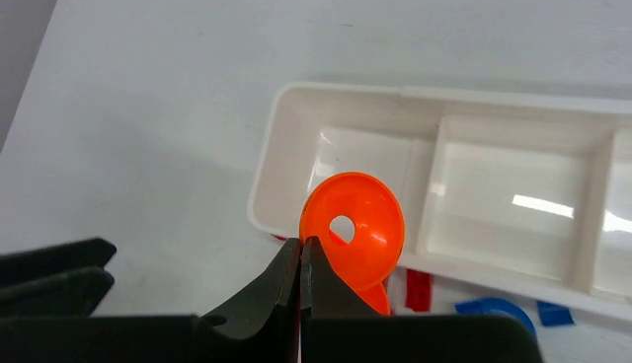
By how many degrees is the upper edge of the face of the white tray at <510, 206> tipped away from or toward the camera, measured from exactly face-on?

6° away.

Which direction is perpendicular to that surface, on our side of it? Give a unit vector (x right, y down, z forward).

(-0.40, -0.17, -0.90)

